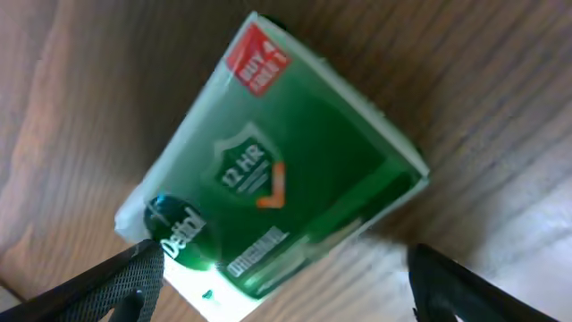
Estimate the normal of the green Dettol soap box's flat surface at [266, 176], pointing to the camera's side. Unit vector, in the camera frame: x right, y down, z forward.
x=-0.24, y=0.32, z=-0.92

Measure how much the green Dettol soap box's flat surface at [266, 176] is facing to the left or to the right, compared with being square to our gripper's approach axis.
to the left by 14 deg

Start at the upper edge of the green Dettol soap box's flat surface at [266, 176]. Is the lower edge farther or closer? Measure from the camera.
farther

